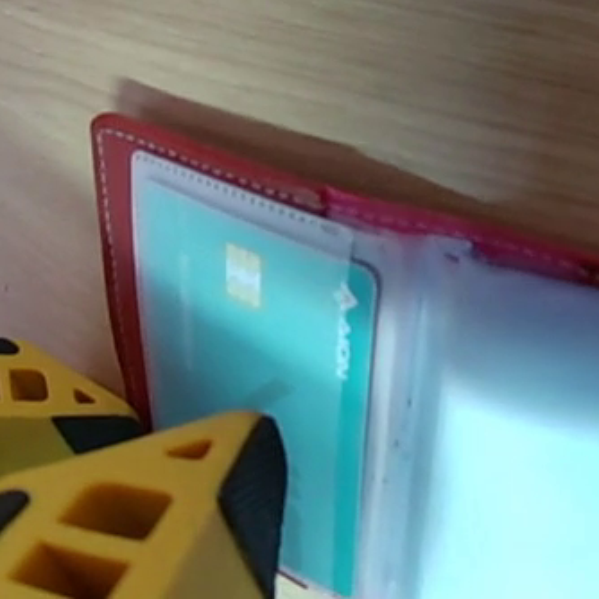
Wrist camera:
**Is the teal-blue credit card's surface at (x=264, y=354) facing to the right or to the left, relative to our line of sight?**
Left.

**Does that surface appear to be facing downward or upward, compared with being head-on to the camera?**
Down.

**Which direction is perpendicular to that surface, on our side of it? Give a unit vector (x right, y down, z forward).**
[-0.58, 0.36, -0.73]

